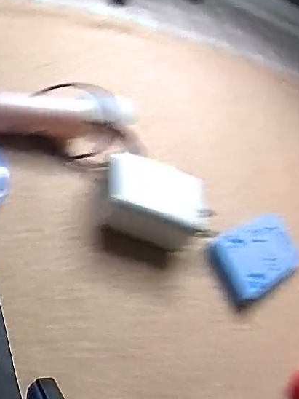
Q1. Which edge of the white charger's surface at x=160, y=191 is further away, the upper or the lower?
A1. upper

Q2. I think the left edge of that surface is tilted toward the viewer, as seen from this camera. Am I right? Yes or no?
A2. yes

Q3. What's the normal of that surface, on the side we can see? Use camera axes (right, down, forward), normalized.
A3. [0.48, -0.53, -0.70]

